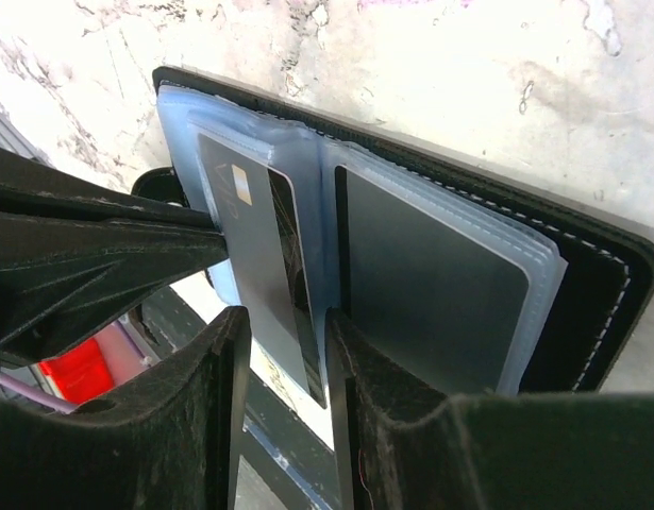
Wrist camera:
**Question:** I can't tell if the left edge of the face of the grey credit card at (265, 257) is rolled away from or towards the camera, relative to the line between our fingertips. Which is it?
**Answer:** Away from the camera.

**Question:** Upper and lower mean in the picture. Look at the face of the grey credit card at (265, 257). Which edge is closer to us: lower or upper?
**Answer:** The upper edge.

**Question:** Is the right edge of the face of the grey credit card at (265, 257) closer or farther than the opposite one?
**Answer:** Closer.

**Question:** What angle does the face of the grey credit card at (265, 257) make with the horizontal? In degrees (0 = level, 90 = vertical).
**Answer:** 4°.

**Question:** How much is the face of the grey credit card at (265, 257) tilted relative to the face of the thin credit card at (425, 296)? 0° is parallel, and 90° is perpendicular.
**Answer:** 1°.

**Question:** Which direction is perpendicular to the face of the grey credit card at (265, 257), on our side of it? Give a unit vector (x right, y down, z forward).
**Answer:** [-0.74, 0.44, -0.51]

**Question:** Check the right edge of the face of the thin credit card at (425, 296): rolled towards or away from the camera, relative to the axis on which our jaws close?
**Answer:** Towards the camera.

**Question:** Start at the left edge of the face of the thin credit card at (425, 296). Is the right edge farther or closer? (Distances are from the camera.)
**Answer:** Closer.

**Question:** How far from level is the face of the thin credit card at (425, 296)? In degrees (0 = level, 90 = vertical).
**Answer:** 3°.

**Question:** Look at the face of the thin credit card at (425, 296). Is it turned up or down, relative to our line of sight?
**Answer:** Down.

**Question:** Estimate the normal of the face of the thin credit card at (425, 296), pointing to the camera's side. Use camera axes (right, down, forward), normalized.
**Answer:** [-0.73, 0.45, -0.51]

